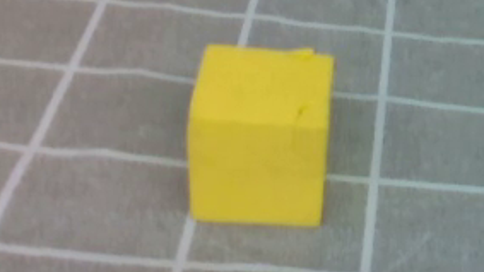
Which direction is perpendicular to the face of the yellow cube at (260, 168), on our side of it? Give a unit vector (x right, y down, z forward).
x=-0.11, y=0.61, z=-0.78
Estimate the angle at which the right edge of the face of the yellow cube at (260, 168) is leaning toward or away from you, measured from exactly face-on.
7 deg toward me
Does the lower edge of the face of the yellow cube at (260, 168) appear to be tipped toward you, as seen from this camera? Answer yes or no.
no
